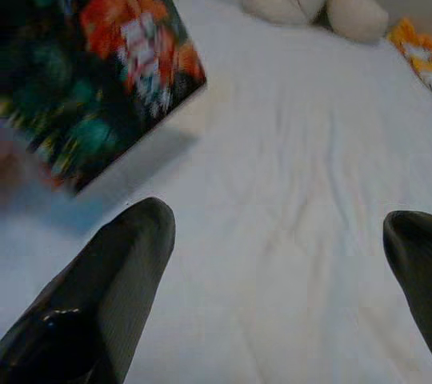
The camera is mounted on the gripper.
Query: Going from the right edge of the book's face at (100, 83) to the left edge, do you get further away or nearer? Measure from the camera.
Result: nearer
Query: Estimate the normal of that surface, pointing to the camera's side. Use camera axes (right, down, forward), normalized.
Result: [0.70, 0.12, -0.70]
